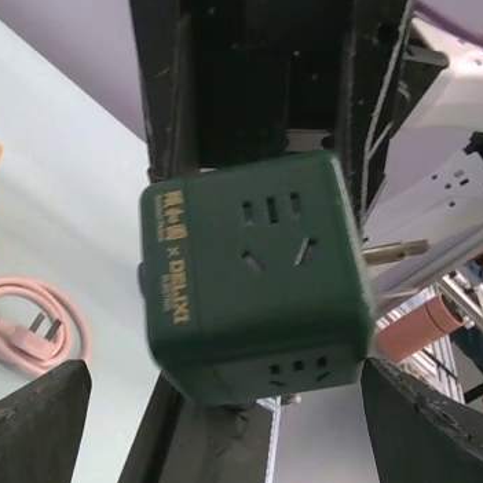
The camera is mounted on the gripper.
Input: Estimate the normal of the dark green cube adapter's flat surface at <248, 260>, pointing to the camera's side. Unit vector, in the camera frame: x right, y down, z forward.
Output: [-0.09, -0.48, -0.87]
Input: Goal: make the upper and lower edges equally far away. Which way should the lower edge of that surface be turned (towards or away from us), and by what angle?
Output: turn it 27° away from us
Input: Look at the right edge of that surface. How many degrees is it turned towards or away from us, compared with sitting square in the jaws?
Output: 6° towards
